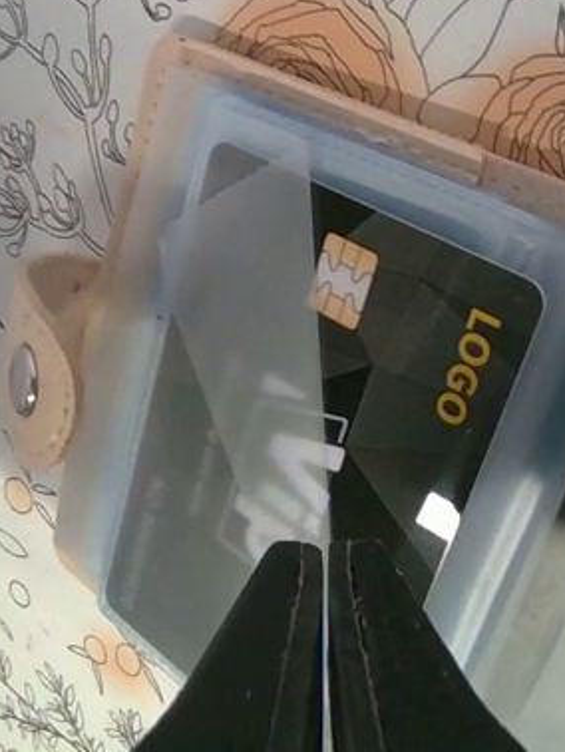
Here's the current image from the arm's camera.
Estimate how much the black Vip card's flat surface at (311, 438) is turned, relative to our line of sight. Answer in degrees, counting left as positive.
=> 36
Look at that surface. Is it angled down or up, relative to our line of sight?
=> down
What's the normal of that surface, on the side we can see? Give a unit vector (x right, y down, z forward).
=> [-0.59, 0.22, -0.78]
